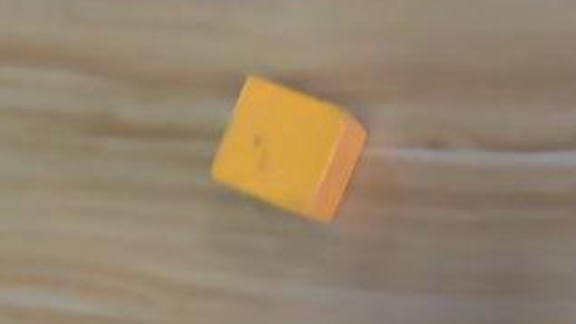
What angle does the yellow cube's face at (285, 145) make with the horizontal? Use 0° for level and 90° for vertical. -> 1°.
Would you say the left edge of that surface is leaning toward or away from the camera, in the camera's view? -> Away from the camera.
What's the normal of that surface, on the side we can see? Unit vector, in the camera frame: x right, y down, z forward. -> [-0.28, -0.13, -0.95]
